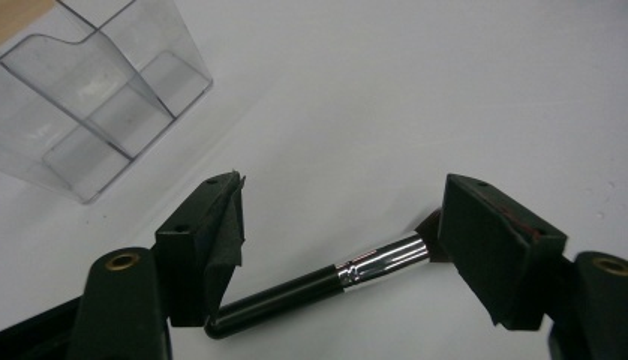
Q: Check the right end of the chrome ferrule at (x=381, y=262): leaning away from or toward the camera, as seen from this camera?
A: away
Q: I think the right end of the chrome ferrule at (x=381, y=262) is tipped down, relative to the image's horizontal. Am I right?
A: no
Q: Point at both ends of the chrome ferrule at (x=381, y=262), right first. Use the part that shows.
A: (x=424, y=244) and (x=339, y=280)
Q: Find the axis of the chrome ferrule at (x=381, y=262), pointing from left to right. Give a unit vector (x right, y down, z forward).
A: [0.93, -0.37, 0.08]
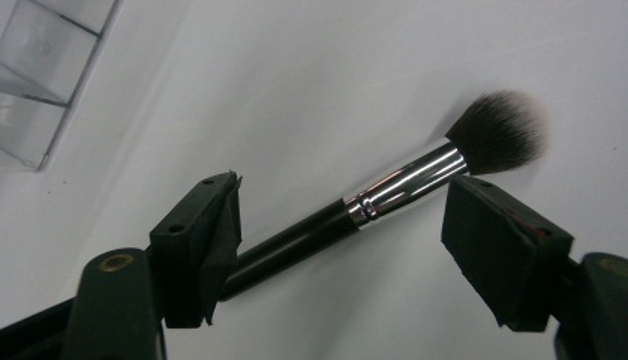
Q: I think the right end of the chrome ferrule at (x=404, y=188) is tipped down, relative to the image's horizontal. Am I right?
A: no
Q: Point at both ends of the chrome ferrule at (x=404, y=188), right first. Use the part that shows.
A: (x=461, y=155) and (x=351, y=218)
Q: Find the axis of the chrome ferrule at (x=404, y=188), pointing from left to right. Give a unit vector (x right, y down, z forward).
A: [0.85, -0.51, -0.13]
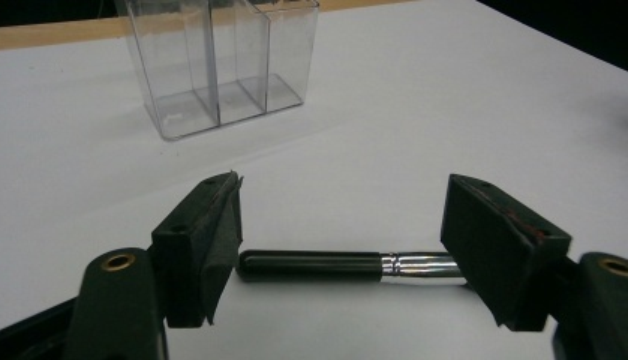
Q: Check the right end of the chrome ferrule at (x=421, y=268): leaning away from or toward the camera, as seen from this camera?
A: away
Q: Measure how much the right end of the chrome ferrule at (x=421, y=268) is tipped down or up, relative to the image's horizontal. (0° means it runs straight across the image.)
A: down by 2 degrees
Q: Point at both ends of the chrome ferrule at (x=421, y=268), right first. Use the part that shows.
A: (x=464, y=270) and (x=381, y=267)
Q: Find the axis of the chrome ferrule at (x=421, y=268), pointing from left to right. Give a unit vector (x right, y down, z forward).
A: [0.99, 0.07, 0.11]
